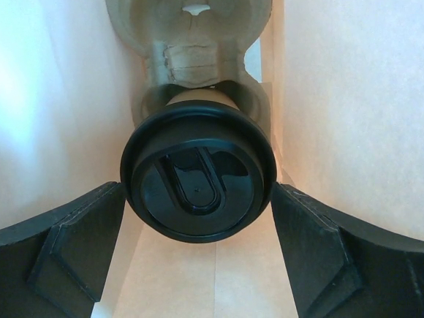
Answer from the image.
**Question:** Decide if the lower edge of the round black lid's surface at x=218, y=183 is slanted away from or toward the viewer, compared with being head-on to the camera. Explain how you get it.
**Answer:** Normal (right, down, forward): [0.05, 0.41, -0.91]
Result: away

